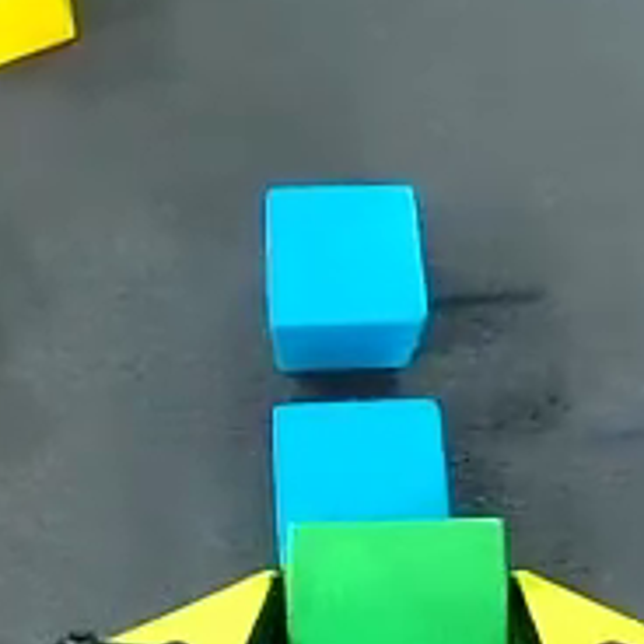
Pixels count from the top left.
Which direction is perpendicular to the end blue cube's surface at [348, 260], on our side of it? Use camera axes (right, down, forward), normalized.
[-0.05, -0.34, -0.94]

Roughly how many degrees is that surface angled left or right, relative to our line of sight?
1° left

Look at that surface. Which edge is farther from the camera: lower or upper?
upper

